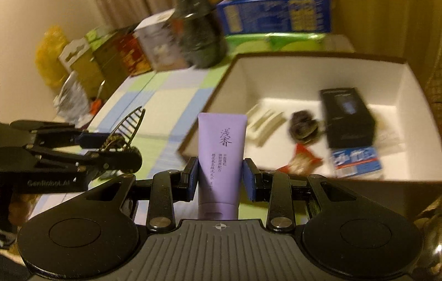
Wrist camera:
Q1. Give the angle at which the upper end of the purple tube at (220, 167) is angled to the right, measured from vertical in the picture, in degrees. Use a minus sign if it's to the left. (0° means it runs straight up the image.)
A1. 1

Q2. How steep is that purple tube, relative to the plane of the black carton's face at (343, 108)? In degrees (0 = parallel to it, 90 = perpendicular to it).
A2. 48 degrees

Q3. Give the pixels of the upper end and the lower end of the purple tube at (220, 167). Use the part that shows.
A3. (221, 113) and (218, 220)

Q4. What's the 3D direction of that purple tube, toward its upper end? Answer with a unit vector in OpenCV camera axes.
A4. [0.02, -1.00, 0.07]

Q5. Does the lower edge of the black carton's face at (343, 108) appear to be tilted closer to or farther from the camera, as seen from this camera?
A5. closer

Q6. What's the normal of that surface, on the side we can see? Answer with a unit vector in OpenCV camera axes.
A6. [-0.25, -0.79, -0.56]

